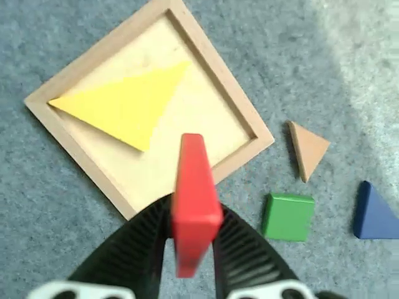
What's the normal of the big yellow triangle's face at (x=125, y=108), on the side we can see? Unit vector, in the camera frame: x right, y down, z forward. x=0.10, y=0.22, z=-0.97
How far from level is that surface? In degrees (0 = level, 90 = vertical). 1°
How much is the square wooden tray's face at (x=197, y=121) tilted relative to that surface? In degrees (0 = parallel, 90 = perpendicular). 1°
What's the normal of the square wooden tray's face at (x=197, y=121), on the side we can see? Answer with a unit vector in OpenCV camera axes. x=0.08, y=0.22, z=-0.97
